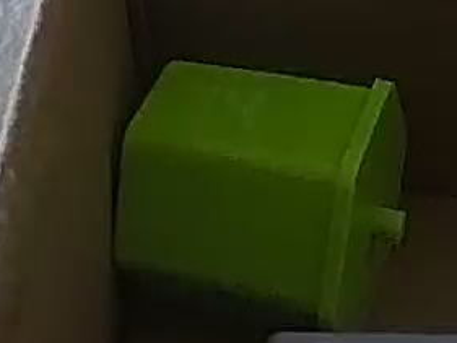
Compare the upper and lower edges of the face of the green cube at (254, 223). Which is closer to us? upper
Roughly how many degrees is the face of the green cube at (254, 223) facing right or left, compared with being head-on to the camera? left by 17°
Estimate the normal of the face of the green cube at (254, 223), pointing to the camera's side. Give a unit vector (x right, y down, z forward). x=-0.30, y=0.24, z=-0.92
